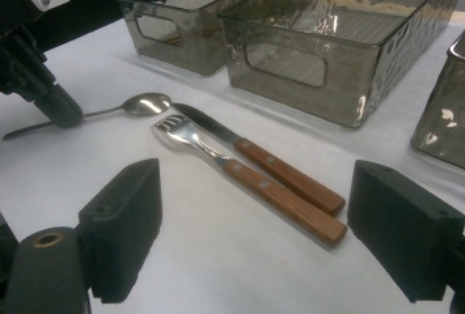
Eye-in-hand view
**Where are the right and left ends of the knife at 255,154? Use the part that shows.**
341,209 and 174,101

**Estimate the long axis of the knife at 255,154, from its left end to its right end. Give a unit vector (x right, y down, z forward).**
x=0.65, y=0.46, z=-0.61

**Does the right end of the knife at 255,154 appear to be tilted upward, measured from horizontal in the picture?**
No

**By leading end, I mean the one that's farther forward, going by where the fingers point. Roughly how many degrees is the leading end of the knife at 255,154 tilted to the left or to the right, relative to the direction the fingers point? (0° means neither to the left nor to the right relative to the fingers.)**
Left by 41°

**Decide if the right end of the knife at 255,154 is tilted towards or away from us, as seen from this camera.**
Towards

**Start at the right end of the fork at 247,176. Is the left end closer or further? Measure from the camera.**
Further

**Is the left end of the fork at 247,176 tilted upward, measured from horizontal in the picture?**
Yes

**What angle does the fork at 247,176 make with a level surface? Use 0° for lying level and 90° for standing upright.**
1°

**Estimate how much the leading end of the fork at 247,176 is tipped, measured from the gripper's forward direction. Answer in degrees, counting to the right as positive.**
-44

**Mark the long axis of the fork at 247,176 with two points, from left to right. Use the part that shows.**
160,117 and 340,239

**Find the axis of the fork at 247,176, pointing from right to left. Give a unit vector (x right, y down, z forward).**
x=-0.68, y=-0.44, z=0.58

